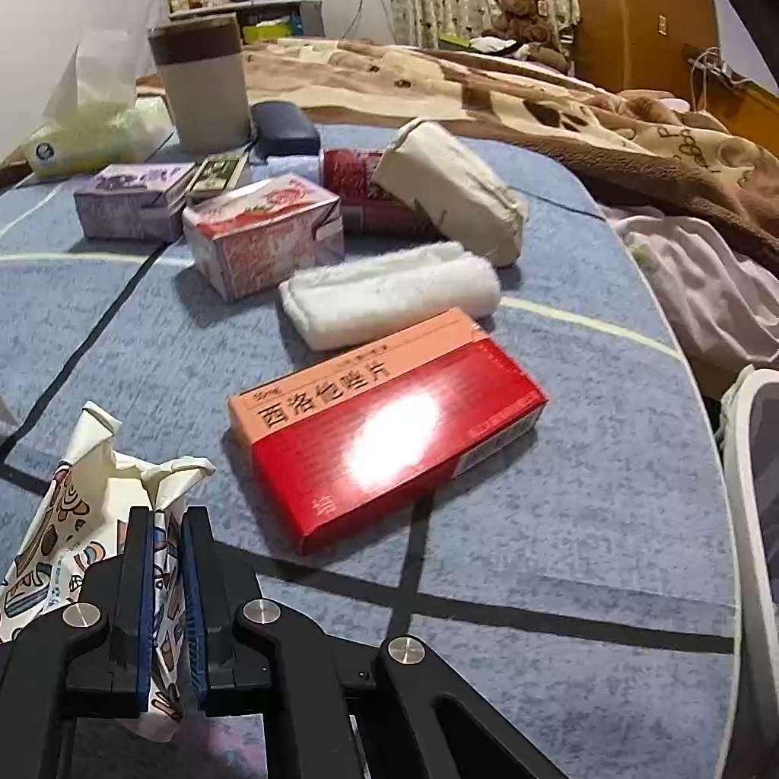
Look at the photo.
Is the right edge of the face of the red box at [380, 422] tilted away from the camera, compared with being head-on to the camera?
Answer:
Yep.
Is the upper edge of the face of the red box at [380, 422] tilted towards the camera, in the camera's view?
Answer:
Nope.
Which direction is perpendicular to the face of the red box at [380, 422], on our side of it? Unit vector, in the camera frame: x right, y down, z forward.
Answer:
x=0.12, y=-0.67, z=-0.73
